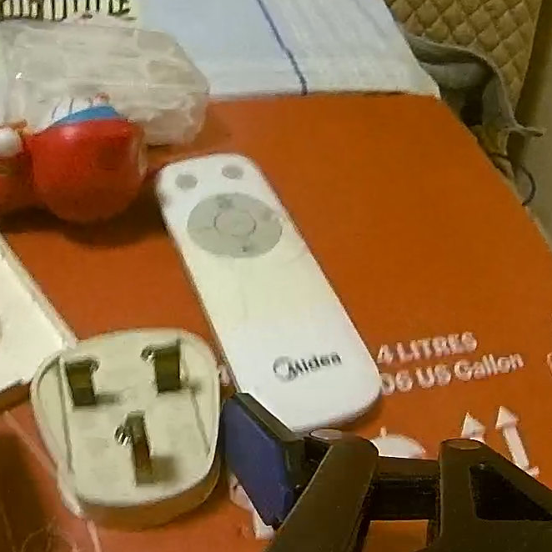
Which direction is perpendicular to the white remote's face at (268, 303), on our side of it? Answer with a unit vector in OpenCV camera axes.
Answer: x=0.12, y=-0.65, z=-0.75
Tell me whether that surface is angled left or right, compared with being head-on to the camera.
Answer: Right
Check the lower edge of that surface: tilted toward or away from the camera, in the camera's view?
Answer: Toward
